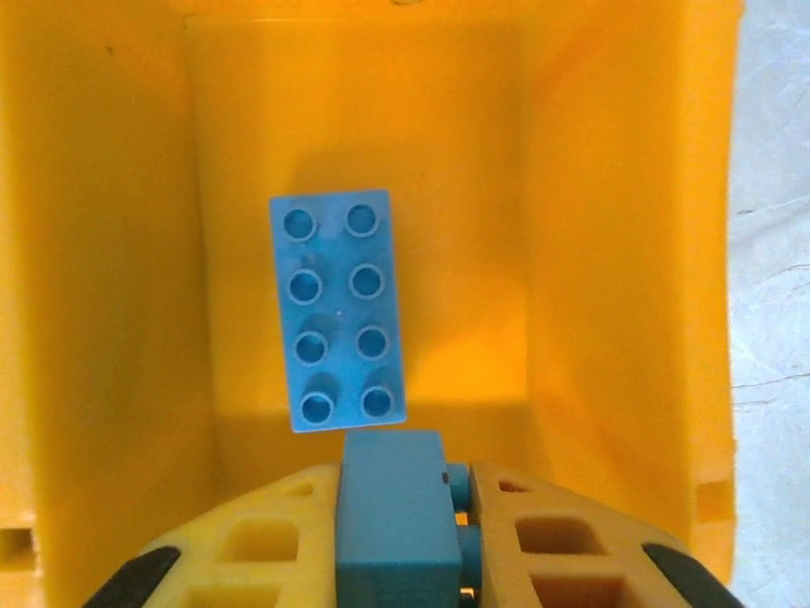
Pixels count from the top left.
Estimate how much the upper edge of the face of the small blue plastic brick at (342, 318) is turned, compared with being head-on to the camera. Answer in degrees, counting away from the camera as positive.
-6
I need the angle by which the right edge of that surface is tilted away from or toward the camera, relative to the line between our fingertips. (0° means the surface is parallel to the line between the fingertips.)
away by 3°
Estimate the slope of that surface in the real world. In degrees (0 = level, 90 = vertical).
3°
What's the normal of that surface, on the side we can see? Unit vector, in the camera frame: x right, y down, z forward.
x=0.06, y=0.08, z=-1.00
